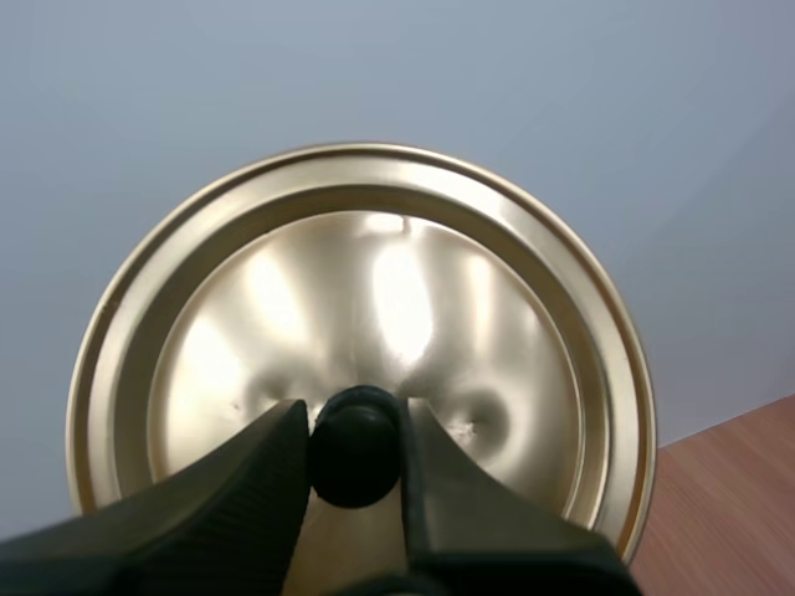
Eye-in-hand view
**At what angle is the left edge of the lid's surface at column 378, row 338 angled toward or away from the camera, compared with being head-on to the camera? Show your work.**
Normal (right, down, forward): x=-0.02, y=-0.12, z=-0.99
Result: away by 4°

